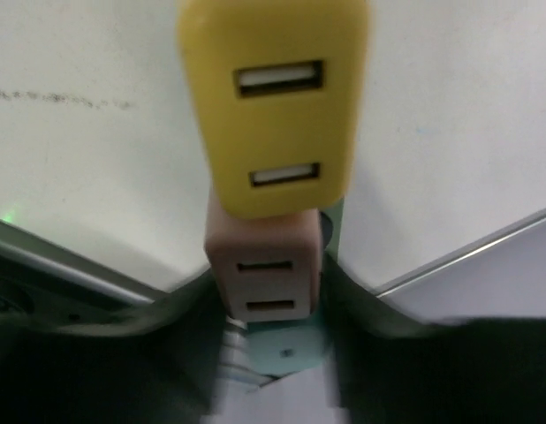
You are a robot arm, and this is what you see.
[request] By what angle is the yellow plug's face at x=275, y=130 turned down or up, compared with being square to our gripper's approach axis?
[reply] Down by 1 degree.
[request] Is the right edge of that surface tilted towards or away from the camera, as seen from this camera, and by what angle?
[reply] Away from the camera by 6 degrees.
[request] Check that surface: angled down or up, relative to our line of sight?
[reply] Down.
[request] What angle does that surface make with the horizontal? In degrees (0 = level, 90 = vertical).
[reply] 6 degrees.
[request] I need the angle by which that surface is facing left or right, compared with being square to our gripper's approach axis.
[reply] Right by 7 degrees.
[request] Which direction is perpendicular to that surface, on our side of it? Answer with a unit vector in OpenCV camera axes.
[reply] [0.08, 0.77, -0.63]
